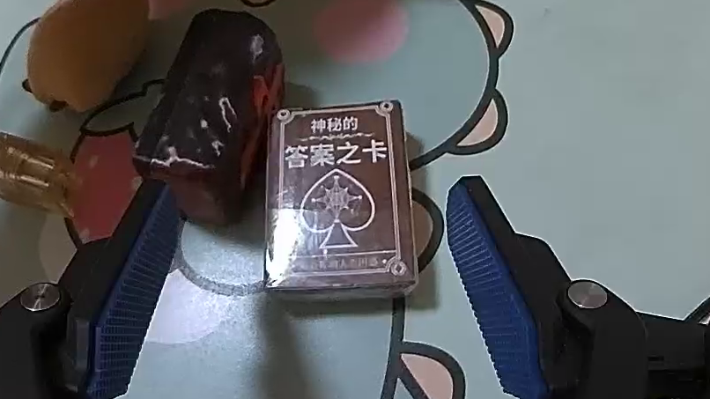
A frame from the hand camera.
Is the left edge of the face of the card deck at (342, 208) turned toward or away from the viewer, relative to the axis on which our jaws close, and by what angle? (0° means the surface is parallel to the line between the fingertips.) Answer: Away from the viewer by 9 degrees.
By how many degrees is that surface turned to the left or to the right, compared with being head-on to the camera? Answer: To the left by 6 degrees.
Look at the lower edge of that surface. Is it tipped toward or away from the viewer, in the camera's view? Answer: Toward the viewer.
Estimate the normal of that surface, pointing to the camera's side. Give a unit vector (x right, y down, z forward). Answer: [-0.08, -0.32, -0.94]
